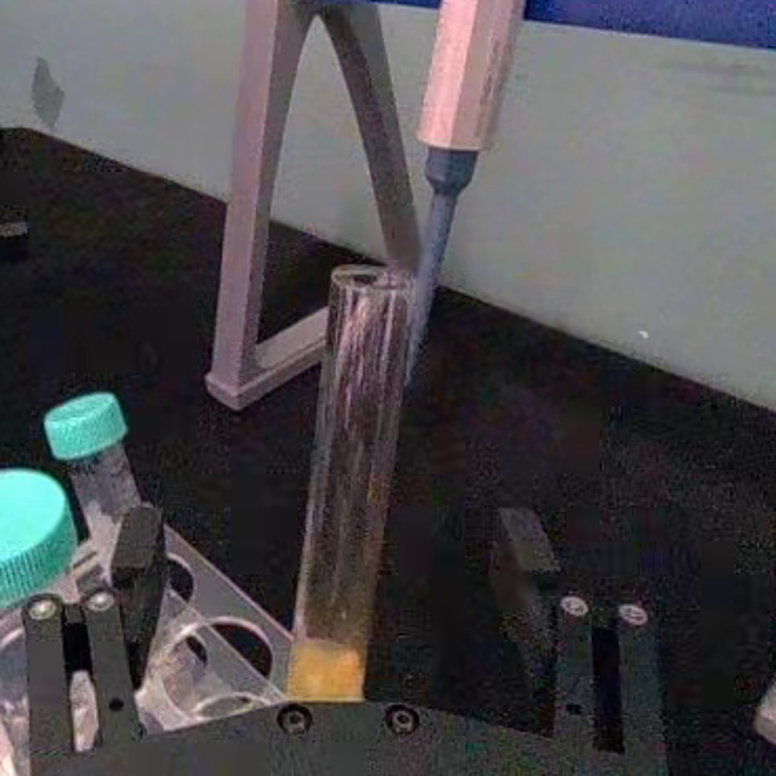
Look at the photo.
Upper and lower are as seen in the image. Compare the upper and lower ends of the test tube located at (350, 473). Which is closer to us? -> upper
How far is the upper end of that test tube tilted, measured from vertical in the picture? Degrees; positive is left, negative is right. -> -7
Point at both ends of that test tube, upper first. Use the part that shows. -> (375, 267) and (322, 702)
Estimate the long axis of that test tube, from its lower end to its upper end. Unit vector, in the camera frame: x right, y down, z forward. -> x=0.13, y=-0.90, z=-0.43
